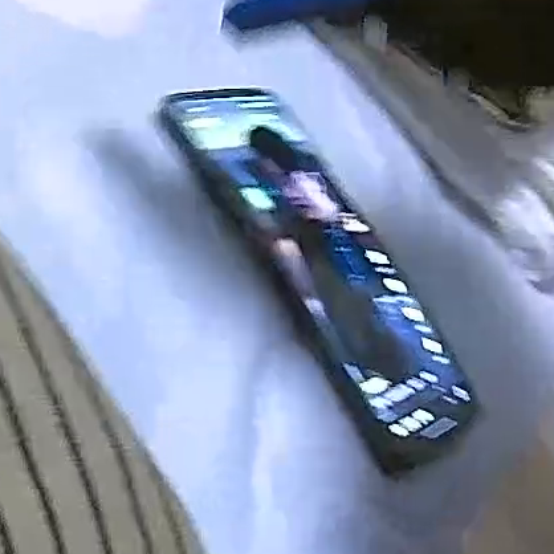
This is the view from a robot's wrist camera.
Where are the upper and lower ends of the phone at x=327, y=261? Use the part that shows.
x=195, y=78 and x=441, y=455
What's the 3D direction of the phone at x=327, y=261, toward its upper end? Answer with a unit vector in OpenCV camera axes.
x=-0.52, y=-0.82, z=0.24
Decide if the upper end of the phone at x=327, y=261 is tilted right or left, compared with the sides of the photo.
left
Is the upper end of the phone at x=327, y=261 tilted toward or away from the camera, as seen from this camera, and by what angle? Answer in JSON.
{"direction": "away", "degrees": 14}
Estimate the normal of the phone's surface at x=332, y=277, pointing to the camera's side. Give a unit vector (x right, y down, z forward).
x=0.58, y=-0.55, z=-0.60
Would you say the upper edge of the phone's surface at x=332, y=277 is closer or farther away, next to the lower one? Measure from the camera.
farther away
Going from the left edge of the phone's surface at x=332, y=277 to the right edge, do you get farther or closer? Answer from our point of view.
farther
